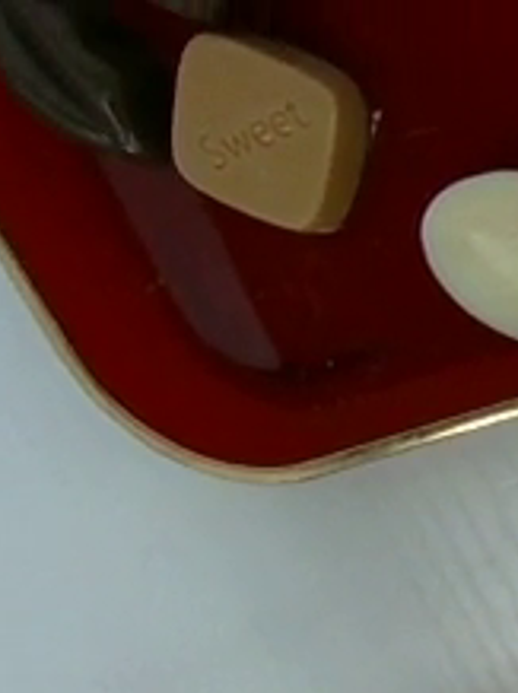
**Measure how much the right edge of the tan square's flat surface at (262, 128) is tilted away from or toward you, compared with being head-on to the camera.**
23 degrees toward

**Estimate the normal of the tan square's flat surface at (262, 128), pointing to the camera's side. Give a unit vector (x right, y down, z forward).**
x=-0.40, y=0.21, z=-0.89

